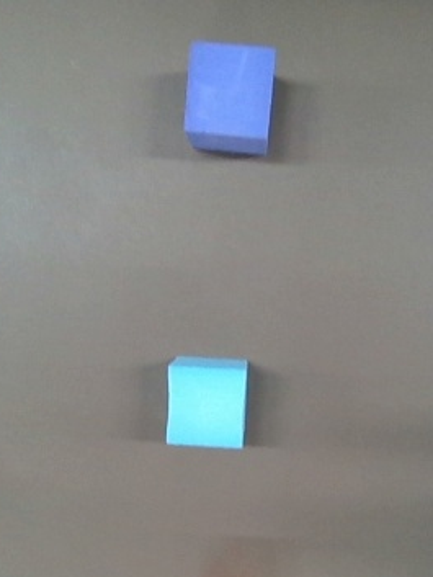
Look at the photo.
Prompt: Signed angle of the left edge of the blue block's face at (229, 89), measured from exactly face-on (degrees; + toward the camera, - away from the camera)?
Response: -4

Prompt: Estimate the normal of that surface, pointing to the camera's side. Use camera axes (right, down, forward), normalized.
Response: [-0.09, 0.05, -0.99]

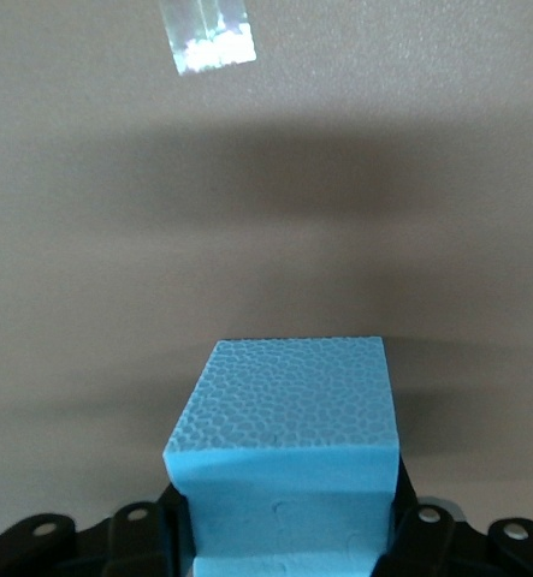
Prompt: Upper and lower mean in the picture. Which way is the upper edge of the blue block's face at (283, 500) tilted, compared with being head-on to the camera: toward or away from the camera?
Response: toward

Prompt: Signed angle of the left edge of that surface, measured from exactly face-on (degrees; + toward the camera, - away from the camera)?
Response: -6

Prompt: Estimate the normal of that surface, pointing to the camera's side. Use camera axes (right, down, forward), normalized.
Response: [-0.12, 0.35, -0.93]

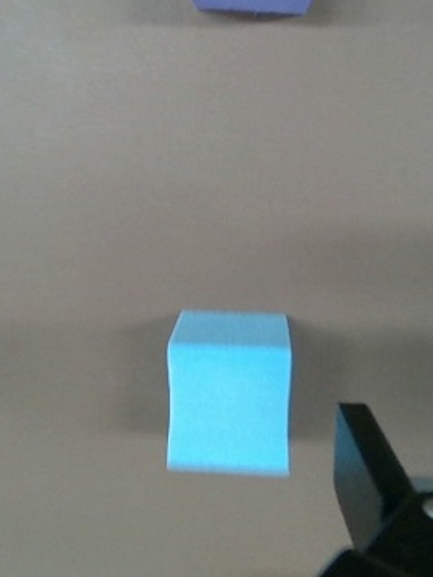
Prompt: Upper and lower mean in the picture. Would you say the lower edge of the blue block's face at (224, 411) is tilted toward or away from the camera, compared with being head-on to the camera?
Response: away

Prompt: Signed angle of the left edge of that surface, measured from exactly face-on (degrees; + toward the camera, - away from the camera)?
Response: -4

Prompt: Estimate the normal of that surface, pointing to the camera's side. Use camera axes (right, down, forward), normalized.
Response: [-0.07, 0.24, -0.97]

